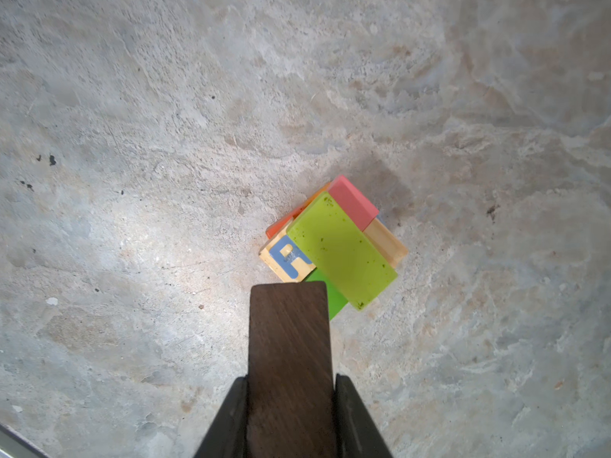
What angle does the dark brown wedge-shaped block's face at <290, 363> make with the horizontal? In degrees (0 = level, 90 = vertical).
49°
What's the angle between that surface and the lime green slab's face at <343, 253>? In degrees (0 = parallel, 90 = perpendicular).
45°
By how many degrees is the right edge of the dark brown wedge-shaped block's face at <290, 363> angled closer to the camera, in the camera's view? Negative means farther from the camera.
-1
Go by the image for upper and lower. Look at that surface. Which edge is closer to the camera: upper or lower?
Lower
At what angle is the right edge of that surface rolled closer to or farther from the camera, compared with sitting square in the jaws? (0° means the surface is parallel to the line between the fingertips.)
1° farther
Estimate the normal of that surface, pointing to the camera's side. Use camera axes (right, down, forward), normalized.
(0.06, -0.60, -0.80)
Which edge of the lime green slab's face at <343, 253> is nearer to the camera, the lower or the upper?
Upper
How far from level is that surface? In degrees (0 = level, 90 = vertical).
5°
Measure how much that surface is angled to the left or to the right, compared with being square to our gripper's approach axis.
3° left
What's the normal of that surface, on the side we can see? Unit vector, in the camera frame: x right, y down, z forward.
(0.01, 0.14, -0.99)
